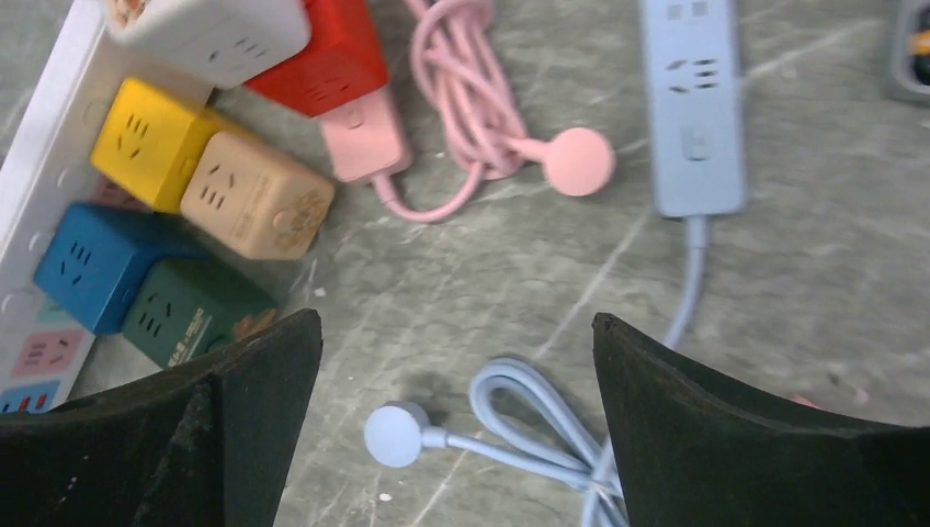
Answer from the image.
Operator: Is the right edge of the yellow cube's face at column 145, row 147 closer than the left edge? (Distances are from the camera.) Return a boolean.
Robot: True
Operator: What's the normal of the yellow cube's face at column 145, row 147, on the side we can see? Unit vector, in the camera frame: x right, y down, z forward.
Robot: x=-0.25, y=-0.02, z=-0.97
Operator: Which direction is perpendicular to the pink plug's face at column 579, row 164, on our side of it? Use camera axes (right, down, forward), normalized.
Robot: x=-0.28, y=0.17, z=-0.94
